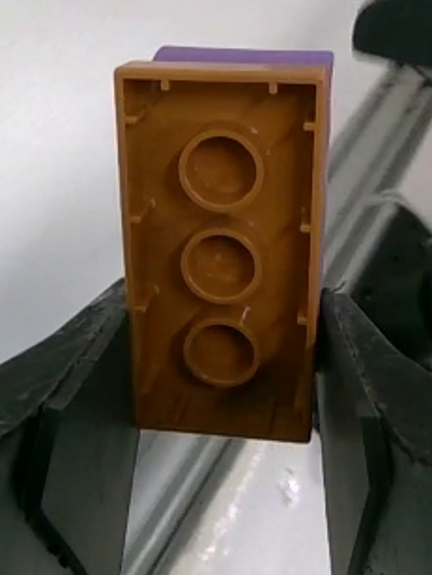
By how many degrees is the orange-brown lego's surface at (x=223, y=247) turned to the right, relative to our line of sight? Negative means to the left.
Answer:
-7
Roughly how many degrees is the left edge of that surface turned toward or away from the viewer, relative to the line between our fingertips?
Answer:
away from the viewer by 4°
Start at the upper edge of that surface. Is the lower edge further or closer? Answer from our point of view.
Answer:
further
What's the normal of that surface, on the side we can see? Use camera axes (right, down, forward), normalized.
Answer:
x=-0.13, y=0.38, z=-0.92
